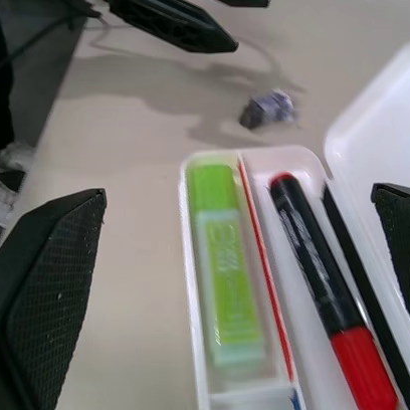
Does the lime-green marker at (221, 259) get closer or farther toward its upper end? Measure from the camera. farther
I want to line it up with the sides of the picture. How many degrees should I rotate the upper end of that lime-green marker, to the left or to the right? turn it 8 deg right
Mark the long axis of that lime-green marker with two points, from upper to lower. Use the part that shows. (208, 163) and (235, 365)
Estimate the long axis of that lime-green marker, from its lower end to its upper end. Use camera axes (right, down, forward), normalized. x=-0.10, y=-0.81, z=0.58
